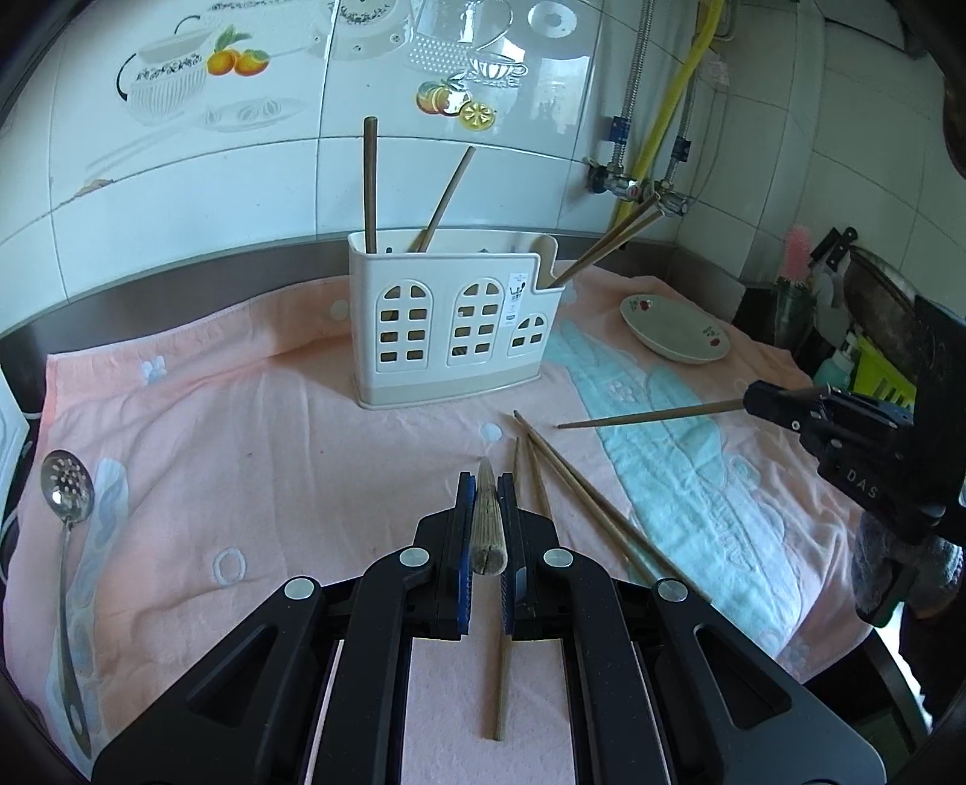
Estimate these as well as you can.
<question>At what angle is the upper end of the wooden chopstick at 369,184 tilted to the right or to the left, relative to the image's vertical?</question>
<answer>0°</answer>
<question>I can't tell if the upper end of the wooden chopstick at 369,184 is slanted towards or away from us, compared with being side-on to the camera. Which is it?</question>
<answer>towards</answer>
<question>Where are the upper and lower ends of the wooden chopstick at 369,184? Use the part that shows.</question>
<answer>371,116 and 371,253</answer>
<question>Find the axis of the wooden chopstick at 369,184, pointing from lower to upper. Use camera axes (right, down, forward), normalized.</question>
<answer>x=0.18, y=-0.48, z=-0.86</answer>
